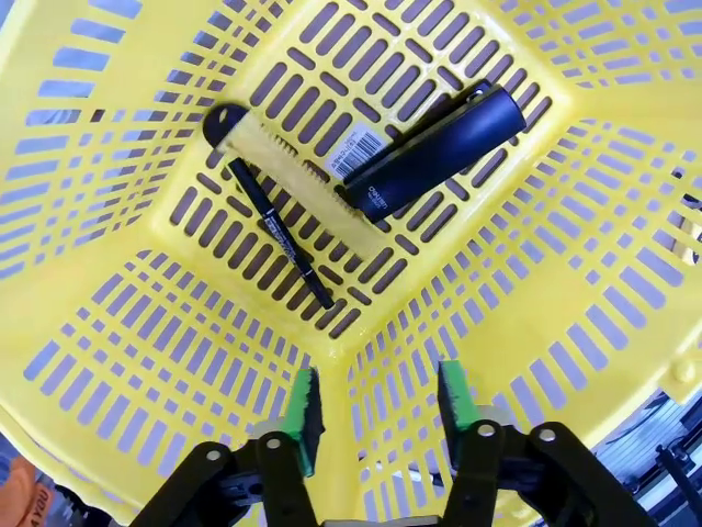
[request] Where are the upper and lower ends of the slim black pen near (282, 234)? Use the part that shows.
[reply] (234, 159) and (330, 307)
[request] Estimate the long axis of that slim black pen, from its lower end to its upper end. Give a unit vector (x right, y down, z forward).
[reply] [-0.49, -0.80, -0.34]
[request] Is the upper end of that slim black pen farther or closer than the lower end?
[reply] closer
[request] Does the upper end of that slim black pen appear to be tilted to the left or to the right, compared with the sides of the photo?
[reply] left
